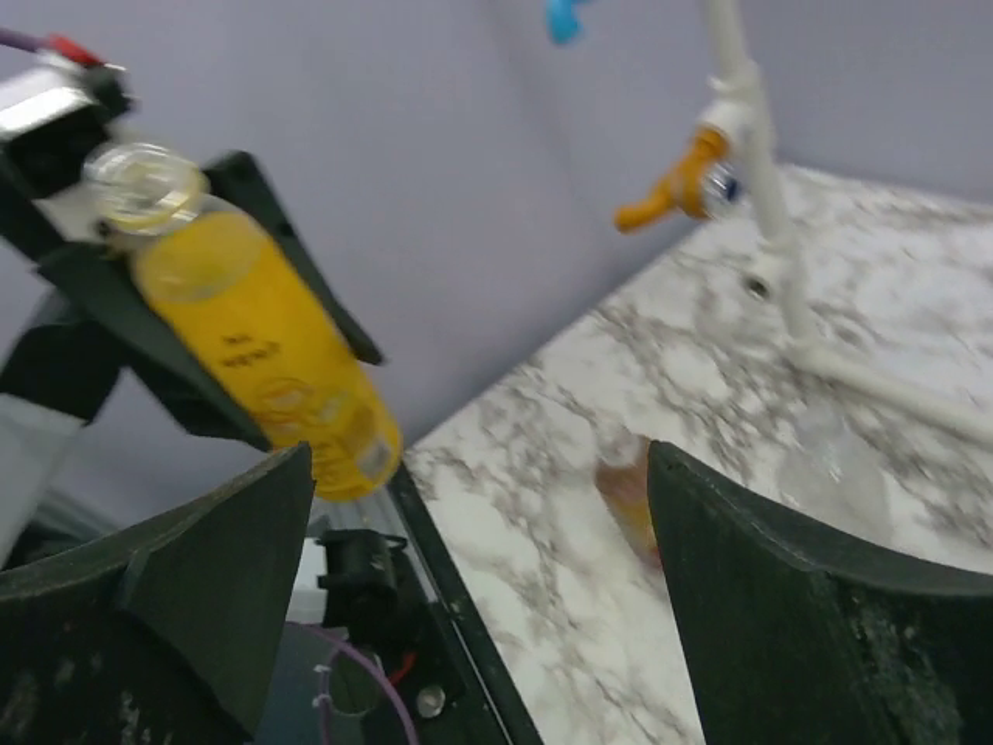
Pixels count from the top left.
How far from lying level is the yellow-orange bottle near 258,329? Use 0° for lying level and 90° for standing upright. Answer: 75°
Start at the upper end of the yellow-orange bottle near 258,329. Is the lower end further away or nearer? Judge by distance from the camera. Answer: further away
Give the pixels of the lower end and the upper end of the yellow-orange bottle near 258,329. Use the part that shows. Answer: 386,480 and 104,149
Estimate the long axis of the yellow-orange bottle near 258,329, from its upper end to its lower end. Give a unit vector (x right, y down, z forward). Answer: x=0.26, y=0.60, z=0.76
